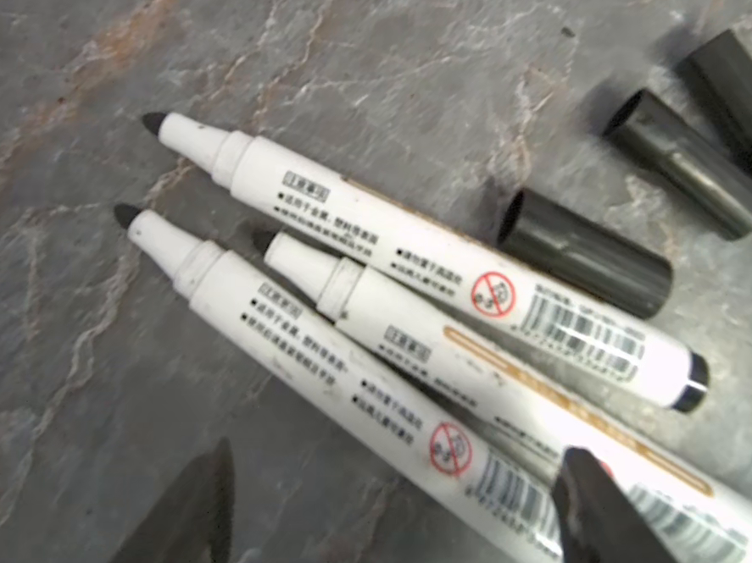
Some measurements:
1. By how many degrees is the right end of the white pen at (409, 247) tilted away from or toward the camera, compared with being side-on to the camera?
3° away
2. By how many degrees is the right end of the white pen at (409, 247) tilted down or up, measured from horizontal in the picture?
26° down
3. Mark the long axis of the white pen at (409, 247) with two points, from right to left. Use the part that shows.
(705, 393) and (145, 115)
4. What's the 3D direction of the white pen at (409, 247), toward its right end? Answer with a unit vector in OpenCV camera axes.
[0.91, 0.42, 0.01]
